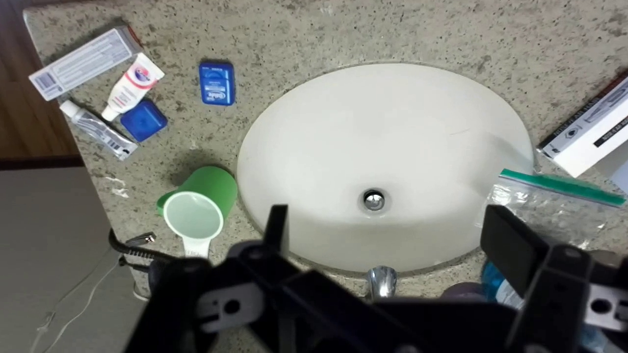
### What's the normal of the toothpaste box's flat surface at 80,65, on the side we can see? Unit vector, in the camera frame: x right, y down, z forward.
x=-0.08, y=0.48, z=-0.87

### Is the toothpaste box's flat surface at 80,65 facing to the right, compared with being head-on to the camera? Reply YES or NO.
NO

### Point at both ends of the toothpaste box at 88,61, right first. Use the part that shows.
135,34 and 37,91

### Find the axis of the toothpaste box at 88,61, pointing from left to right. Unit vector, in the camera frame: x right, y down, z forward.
x=0.90, y=-0.34, z=-0.27

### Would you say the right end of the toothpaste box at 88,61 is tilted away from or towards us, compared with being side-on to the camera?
towards

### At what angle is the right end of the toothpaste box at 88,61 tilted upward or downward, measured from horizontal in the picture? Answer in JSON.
{"direction": "up", "degrees": 30}

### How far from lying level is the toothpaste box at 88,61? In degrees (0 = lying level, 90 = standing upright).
0 degrees

